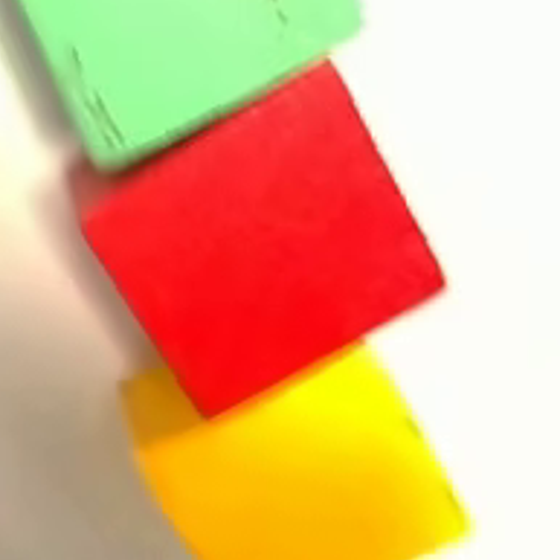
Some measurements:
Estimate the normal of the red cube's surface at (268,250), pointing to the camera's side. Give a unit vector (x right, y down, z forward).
[0.20, 0.24, -0.95]
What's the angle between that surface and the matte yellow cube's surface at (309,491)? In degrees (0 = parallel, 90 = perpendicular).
1 degree
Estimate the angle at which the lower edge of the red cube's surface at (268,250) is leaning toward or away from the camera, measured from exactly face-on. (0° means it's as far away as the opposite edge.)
13 degrees away
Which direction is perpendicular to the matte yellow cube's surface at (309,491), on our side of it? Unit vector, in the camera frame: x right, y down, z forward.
[0.21, 0.26, -0.94]
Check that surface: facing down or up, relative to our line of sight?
down
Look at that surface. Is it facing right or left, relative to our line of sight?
right
